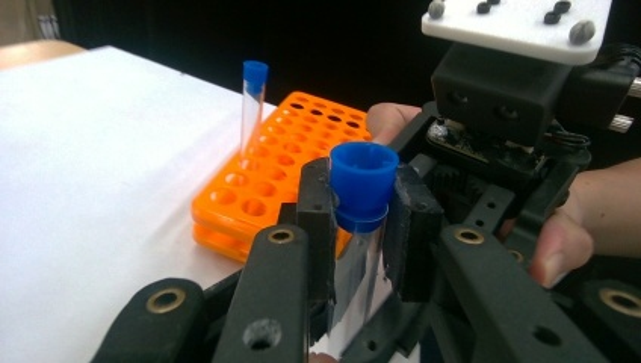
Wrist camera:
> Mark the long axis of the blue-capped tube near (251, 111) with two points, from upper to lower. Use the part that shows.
(257, 61) and (246, 160)
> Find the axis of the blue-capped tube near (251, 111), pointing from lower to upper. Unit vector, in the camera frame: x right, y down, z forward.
(0.22, -0.78, -0.59)
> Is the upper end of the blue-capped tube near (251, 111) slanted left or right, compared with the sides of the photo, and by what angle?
Right by 6 deg.
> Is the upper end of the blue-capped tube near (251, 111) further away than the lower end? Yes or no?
No.
